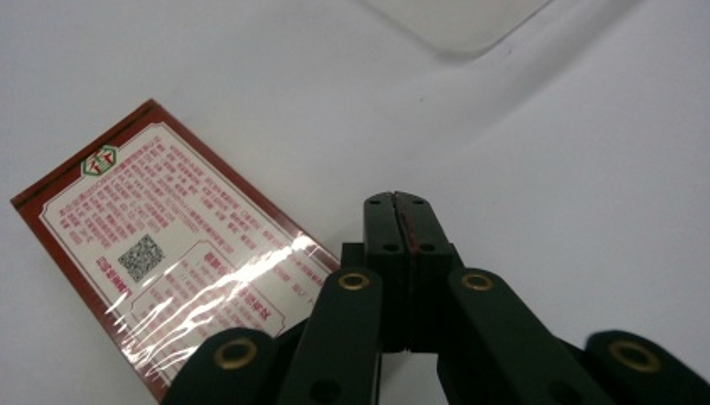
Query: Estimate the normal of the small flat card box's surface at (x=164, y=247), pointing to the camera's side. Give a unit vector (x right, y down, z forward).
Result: [-0.08, -0.45, -0.89]
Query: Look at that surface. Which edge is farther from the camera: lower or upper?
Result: the upper edge
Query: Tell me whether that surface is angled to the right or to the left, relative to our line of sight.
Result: to the left
